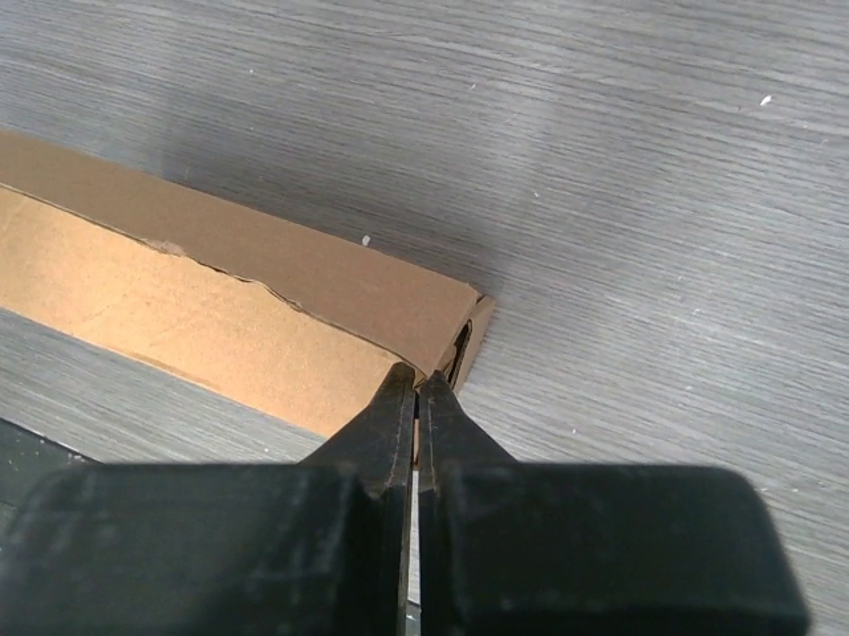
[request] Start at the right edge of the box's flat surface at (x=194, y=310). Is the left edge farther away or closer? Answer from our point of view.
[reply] Farther away.
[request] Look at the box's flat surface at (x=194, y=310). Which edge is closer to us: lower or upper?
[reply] Upper.
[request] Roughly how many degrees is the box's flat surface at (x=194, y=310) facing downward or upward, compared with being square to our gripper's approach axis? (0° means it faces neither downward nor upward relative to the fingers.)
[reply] 35° up.
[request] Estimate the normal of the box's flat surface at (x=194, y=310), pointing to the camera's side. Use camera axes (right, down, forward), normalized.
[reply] x=-0.22, y=0.26, z=-0.94
